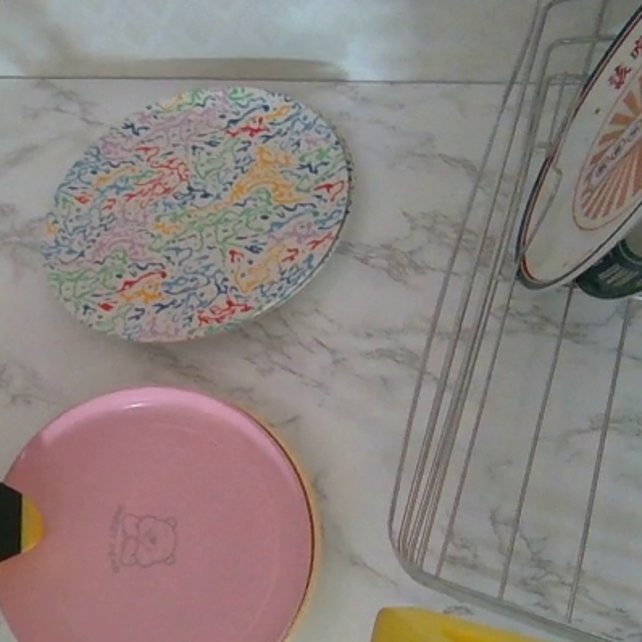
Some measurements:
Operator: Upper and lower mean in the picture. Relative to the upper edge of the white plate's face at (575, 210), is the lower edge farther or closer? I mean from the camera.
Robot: closer
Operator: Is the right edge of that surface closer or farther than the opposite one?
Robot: closer
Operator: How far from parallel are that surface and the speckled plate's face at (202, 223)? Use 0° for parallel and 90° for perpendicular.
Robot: 62 deg
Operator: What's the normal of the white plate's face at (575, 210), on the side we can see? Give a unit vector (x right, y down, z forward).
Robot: x=-0.86, y=-0.48, z=-0.17
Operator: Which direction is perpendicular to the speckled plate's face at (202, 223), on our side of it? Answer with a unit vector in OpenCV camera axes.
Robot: x=-0.09, y=-0.50, z=-0.86
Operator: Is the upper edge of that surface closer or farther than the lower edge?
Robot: farther
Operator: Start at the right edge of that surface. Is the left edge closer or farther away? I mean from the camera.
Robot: farther away
